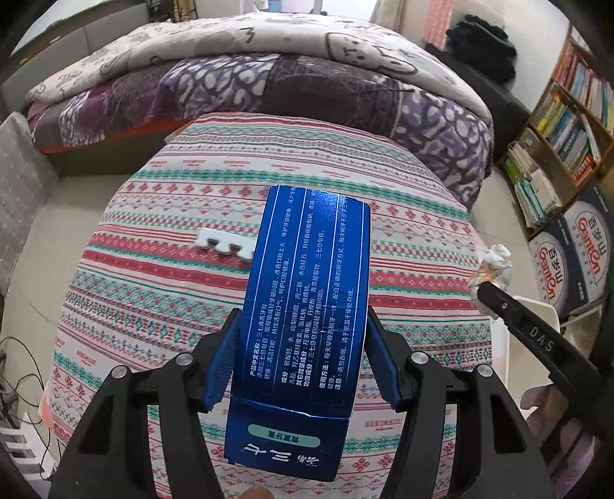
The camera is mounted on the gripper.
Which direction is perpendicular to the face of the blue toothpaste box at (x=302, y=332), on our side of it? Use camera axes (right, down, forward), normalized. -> x=-0.01, y=-0.33, z=-0.94
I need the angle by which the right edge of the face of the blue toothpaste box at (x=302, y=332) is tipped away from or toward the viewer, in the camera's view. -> 2 degrees toward
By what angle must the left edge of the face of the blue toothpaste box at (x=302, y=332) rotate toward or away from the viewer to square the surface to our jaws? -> Turn it 2 degrees toward the viewer
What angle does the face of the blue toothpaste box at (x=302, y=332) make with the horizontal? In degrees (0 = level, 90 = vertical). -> 10 degrees
